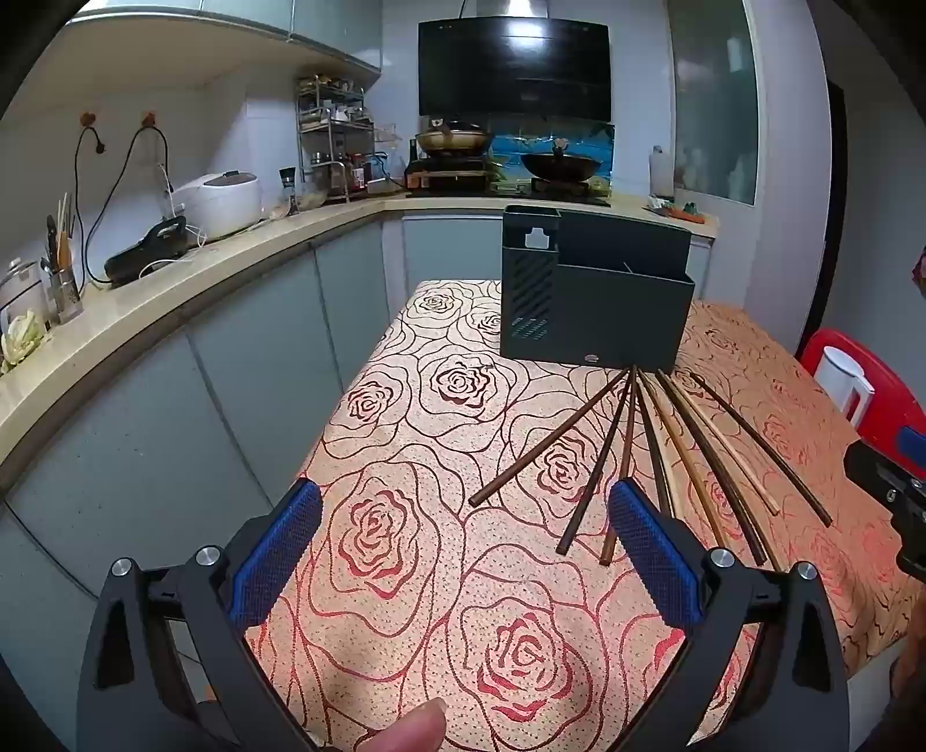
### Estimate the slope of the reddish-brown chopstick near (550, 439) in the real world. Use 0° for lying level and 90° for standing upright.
1°

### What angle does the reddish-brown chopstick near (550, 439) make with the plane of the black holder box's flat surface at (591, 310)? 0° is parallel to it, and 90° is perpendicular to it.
55°

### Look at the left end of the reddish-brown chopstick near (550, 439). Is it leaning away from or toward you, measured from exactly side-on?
toward

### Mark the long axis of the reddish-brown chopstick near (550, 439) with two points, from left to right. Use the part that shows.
(470, 504) and (627, 369)

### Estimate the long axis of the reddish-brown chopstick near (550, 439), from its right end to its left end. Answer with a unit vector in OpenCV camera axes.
x=-0.72, y=0.38, z=-0.58

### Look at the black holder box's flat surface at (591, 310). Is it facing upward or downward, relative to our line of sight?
down

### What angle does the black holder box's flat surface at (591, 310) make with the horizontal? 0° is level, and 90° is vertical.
89°

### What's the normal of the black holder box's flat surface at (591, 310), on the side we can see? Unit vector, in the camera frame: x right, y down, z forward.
x=-0.21, y=0.56, z=-0.80

